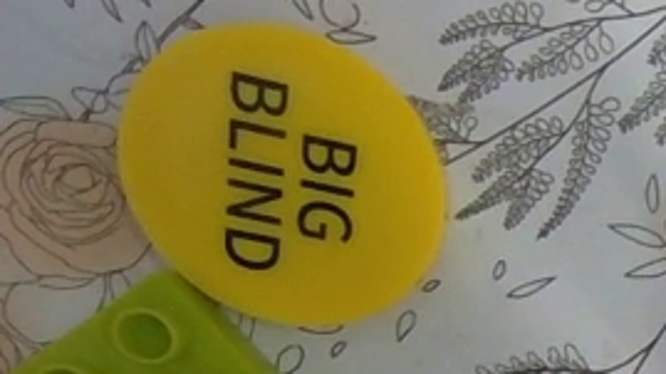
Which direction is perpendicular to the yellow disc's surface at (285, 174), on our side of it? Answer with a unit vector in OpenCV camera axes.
x=-0.29, y=-0.10, z=-0.95
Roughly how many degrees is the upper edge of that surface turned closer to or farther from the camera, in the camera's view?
7° farther from the camera.
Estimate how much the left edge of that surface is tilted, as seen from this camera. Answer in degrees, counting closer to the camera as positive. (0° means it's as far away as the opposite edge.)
-19
